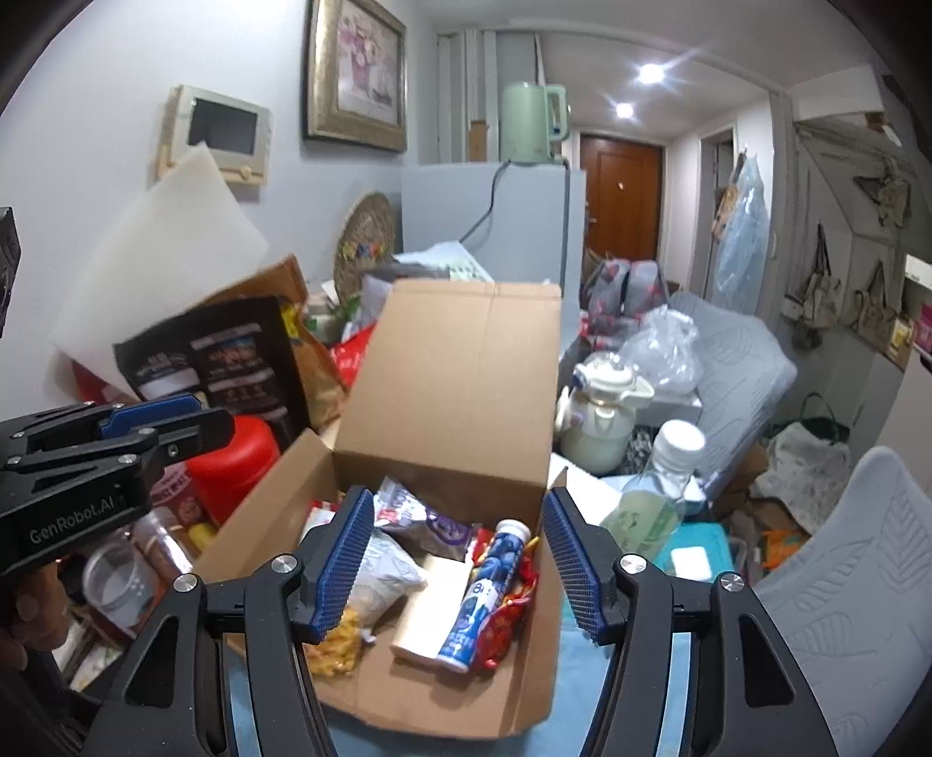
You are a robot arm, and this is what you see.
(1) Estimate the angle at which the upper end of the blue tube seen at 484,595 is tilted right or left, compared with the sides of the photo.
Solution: Right by 27 deg
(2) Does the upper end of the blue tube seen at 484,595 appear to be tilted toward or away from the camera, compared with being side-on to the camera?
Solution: Away from the camera
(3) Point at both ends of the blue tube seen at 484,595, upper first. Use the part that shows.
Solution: 519,521 and 445,666
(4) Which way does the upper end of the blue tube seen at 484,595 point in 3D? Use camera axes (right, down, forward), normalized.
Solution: (0.42, -0.45, 0.79)
